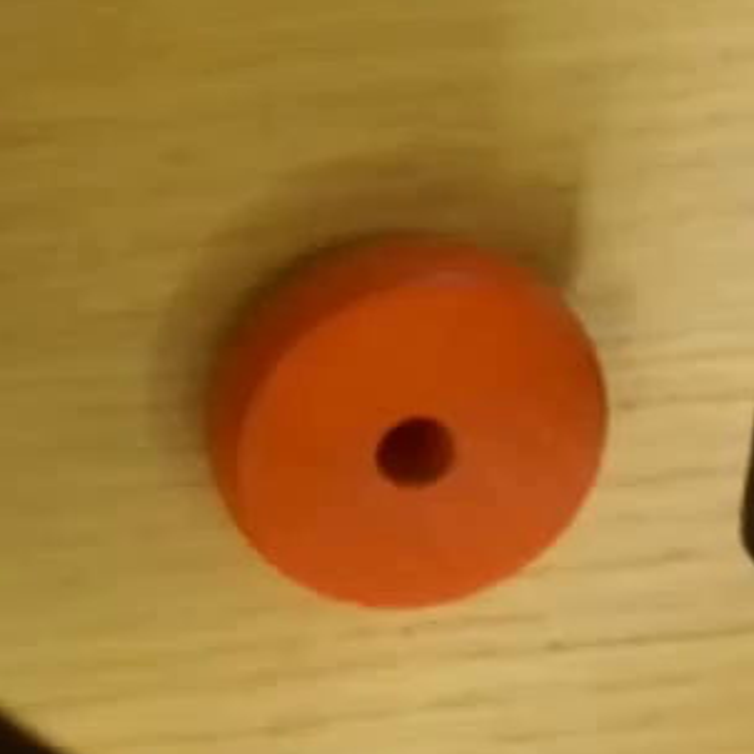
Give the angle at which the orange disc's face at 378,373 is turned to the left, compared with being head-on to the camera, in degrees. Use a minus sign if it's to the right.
-19
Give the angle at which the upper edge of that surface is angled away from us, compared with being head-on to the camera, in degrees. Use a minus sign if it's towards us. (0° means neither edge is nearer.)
-28
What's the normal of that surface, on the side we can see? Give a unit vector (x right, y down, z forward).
(0.29, 0.44, -0.85)
